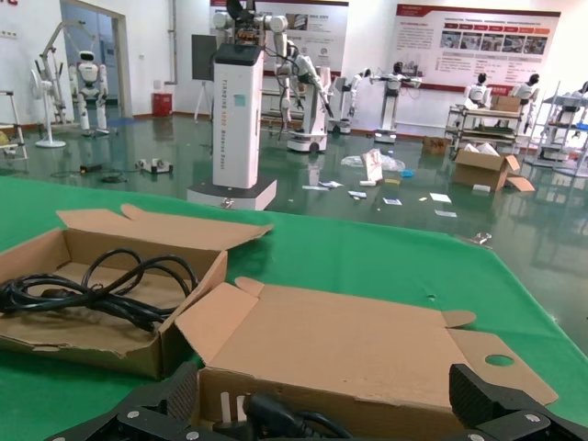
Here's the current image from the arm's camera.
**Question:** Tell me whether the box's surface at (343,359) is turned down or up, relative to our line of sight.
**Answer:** Up.

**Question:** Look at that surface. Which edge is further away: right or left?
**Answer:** Right.

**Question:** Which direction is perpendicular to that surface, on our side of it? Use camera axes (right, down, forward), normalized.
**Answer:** [0.11, -0.98, -0.15]

